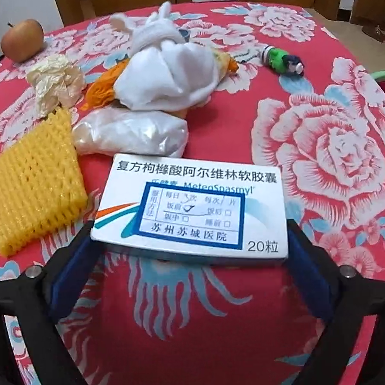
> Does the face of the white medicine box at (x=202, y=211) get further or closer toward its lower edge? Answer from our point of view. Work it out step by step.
Normal (right, down, forward): [0.02, -0.46, -0.89]
Result: closer
